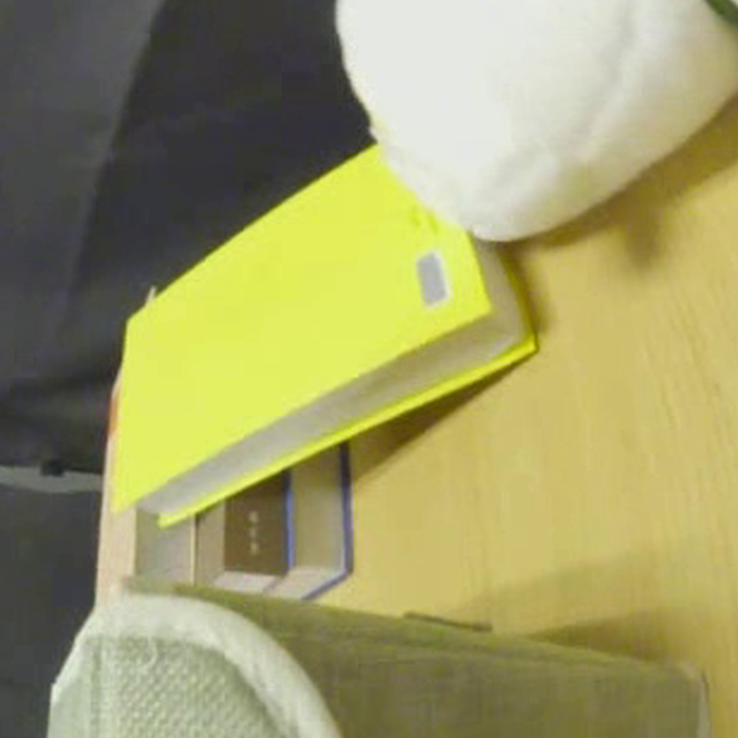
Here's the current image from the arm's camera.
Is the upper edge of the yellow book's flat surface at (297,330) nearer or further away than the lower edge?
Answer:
further away
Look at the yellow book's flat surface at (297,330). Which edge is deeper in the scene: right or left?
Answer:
left
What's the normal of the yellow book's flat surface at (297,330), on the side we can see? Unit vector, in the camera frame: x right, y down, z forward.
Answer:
(-0.63, -0.38, -0.67)
